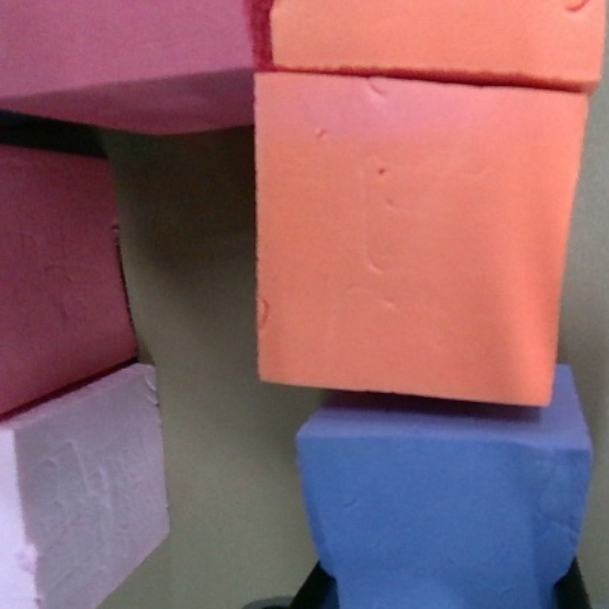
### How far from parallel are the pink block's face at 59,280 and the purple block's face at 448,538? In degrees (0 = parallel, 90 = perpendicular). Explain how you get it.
Normal (right, down, forward): (0.96, 0.00, -0.28)
Other normal: (-0.31, 0.22, -0.92)
Result: 88°

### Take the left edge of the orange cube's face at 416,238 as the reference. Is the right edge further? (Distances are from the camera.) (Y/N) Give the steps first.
Normal (right, down, forward): (-0.33, 0.15, -0.93)
Result: N

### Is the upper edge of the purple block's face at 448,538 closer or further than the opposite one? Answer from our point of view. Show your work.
Normal (right, down, forward): (-0.31, 0.22, -0.92)
Result: closer

